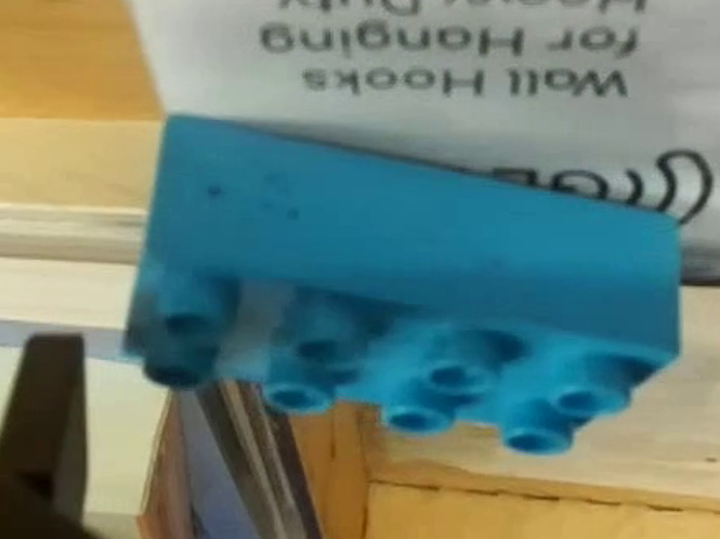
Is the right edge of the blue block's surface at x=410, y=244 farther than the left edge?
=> yes
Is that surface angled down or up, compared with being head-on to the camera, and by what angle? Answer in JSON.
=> {"direction": "up", "degrees": 27}
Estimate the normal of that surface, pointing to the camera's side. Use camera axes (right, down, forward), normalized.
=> [0.23, -0.42, -0.88]
